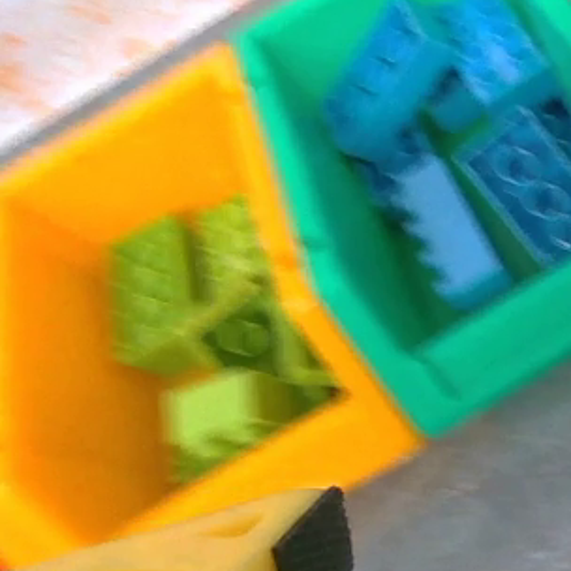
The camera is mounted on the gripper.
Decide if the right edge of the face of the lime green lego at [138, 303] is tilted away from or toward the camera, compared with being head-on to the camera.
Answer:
toward
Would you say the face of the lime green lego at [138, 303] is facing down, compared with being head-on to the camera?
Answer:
no
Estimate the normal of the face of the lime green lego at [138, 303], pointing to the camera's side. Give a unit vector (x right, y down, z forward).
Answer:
(-0.43, -0.49, -0.75)
